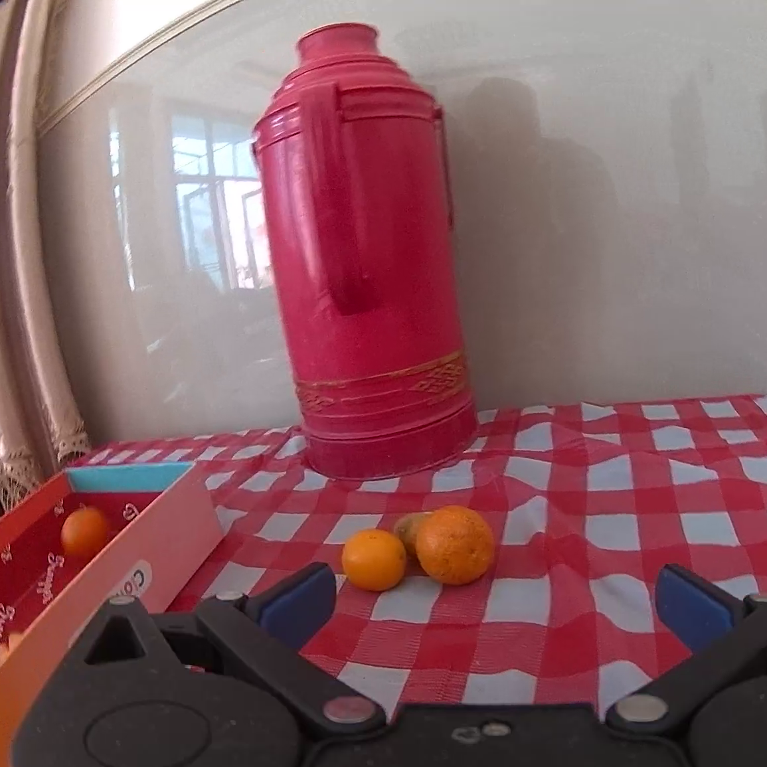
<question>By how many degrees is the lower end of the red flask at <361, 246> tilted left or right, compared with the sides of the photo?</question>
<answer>8 deg right</answer>
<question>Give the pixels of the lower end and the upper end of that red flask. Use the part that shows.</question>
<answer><403, 473> and <337, 24></answer>
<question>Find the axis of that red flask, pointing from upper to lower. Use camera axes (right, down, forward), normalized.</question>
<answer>x=0.19, y=0.93, z=0.33</answer>
